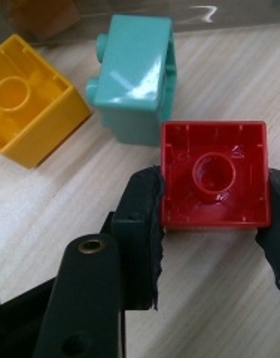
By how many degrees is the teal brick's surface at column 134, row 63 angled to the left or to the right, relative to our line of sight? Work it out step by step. Normal (right, down, forward): [-0.16, -0.25, -0.96]
Result: 11 degrees to the left
